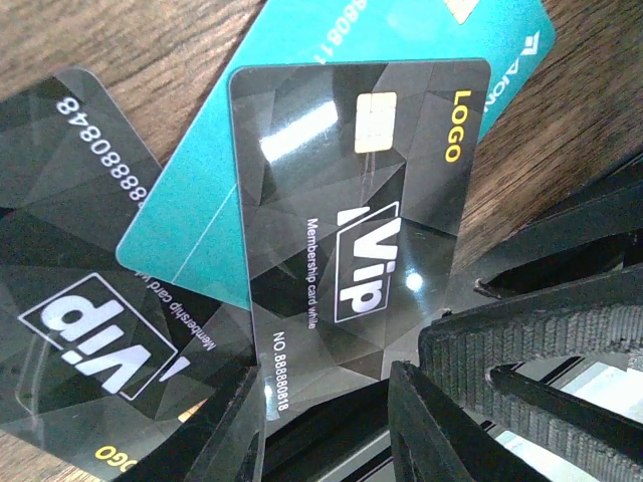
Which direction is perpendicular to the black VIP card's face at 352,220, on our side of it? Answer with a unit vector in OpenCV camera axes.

[0.39, 0.43, -0.81]

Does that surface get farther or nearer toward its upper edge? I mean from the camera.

nearer

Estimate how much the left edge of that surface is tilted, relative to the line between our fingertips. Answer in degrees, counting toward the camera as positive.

24

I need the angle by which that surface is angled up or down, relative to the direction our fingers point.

4 degrees down

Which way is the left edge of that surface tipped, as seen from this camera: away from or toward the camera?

toward

